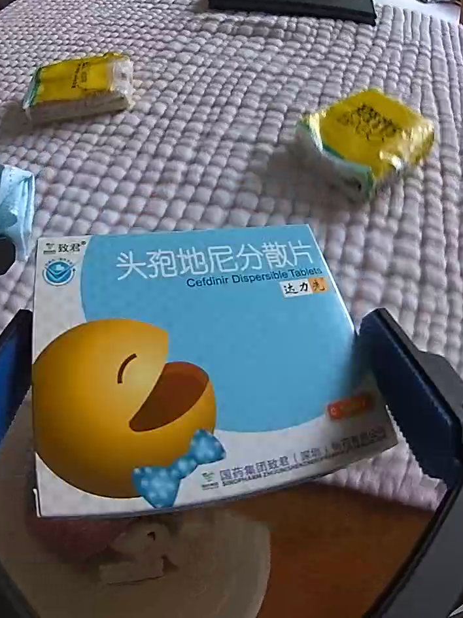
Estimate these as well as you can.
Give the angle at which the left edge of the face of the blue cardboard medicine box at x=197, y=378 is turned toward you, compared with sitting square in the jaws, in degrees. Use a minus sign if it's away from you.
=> 8
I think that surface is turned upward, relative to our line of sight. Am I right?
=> yes
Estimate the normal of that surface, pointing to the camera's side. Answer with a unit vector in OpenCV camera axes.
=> (0.19, -0.48, -0.86)
